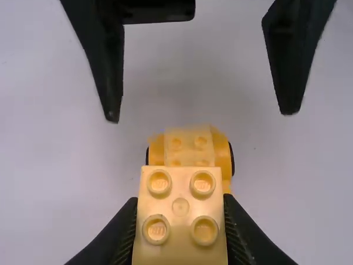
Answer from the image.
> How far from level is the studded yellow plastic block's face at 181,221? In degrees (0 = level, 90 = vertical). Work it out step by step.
Normal (right, down, forward): [-0.04, -0.51, -0.86]
Up: [-0.07, -0.53, -0.84]
Result: 3°.
